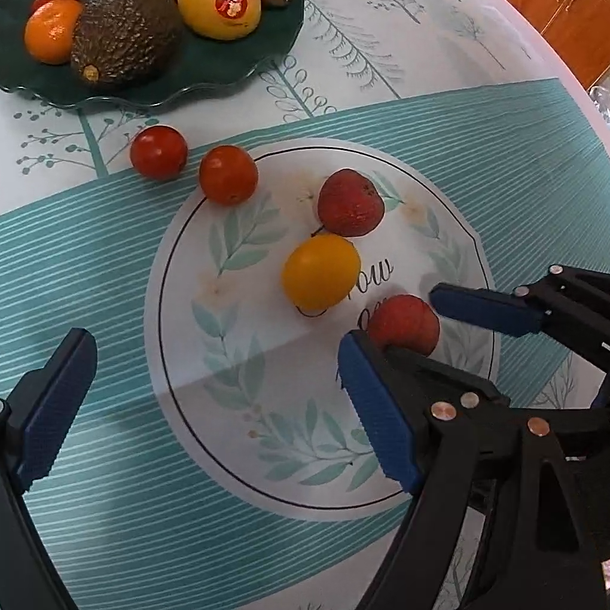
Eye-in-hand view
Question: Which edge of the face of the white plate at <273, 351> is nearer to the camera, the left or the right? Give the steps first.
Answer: Normal (right, down, forward): (0.31, -0.21, -0.93)
Result: left

